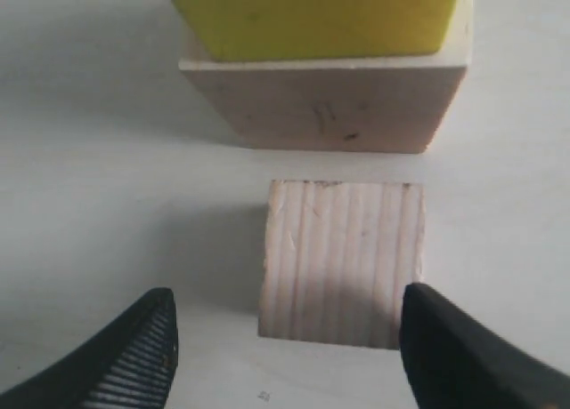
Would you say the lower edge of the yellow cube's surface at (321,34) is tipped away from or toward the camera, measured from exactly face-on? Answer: away from the camera
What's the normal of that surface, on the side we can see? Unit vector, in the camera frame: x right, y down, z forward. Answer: (-0.05, 0.98, -0.16)
